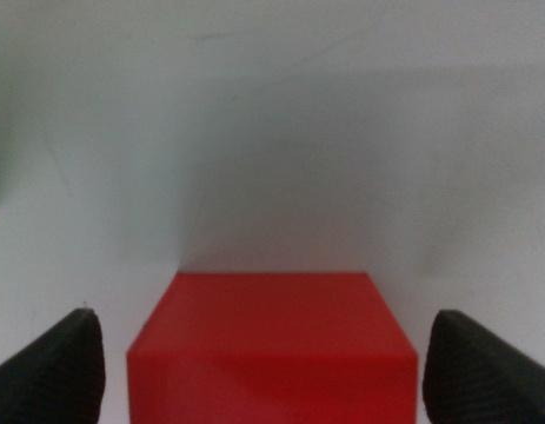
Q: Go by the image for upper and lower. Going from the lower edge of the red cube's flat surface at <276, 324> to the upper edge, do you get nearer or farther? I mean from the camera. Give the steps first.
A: Normal (right, down, forward): (0.01, -0.98, -0.18)
Result: farther
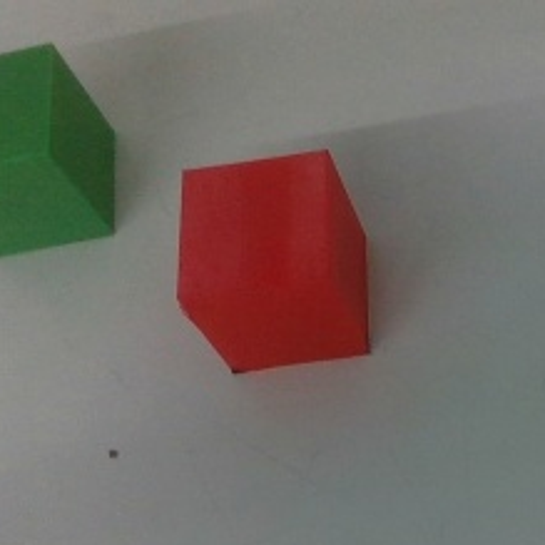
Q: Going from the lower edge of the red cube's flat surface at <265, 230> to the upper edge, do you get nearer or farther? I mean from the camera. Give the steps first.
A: Normal (right, down, forward): (-0.33, -0.52, -0.79)
Result: farther
